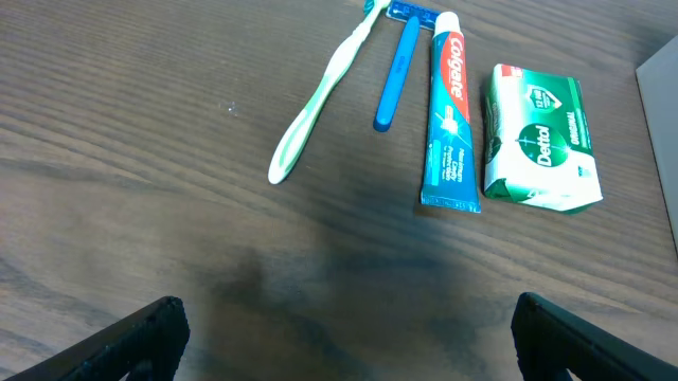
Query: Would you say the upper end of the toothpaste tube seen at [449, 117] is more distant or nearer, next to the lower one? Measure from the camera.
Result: more distant
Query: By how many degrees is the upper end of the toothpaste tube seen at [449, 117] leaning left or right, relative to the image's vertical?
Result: left by 1°
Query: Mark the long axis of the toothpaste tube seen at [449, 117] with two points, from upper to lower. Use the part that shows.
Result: [447, 11] and [450, 212]
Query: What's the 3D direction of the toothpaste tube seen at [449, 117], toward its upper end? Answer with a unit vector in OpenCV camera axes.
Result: [0.11, -0.93, 0.36]
